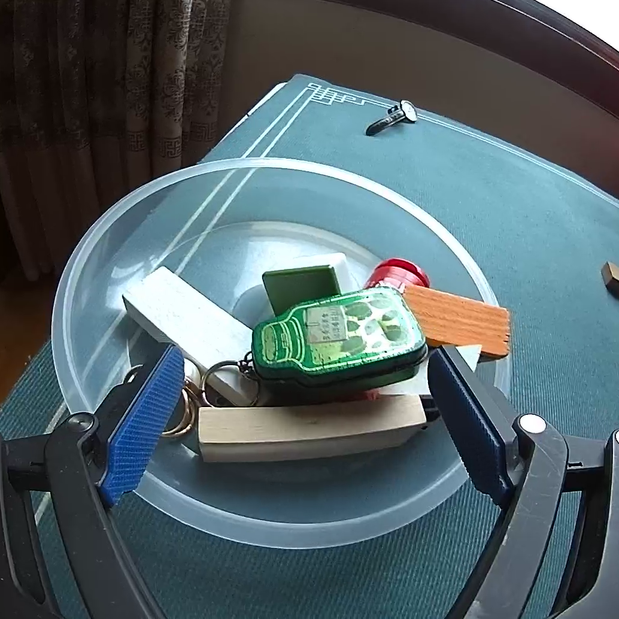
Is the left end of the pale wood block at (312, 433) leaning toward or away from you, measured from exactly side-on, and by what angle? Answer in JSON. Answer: {"direction": "toward", "degrees": 15}
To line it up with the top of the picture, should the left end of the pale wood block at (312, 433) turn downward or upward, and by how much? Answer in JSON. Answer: {"turn": "up", "degrees": 5}
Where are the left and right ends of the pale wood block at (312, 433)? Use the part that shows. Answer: (198, 437) and (425, 416)
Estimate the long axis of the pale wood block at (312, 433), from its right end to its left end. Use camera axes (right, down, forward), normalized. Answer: (-0.97, 0.01, -0.25)
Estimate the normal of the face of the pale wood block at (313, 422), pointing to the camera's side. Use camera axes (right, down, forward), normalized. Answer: (0.19, -0.57, -0.80)
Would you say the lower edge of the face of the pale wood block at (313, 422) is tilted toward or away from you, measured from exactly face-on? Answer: toward
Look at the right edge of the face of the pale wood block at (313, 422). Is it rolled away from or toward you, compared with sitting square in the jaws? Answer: away
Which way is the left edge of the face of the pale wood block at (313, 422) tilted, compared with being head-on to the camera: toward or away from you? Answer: toward
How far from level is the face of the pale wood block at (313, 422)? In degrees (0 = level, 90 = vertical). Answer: 2 deg
